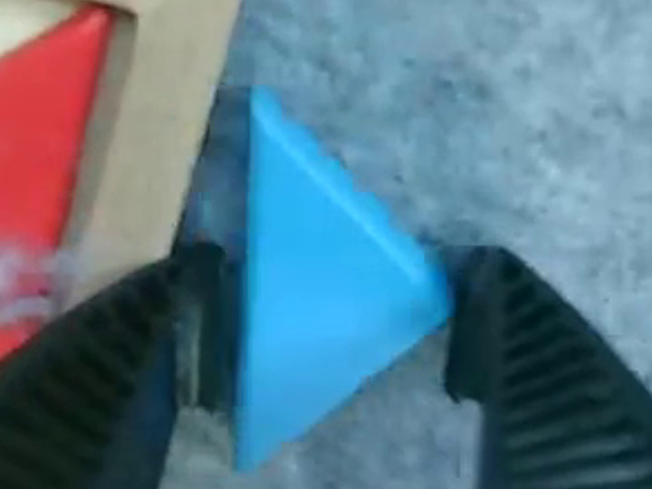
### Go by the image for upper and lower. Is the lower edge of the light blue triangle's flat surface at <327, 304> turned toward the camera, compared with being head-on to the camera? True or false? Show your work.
Normal (right, down, forward): (0.06, 0.40, -0.91)
Result: False

